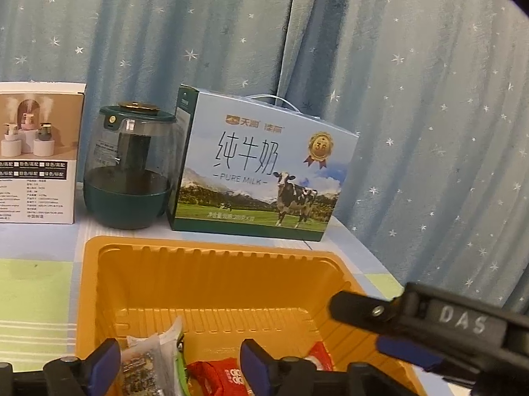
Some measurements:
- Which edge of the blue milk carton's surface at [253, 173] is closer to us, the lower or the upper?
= The upper edge
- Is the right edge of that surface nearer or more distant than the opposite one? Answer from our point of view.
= More distant
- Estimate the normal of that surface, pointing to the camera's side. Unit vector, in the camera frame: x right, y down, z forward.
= (0.41, 0.39, -0.83)
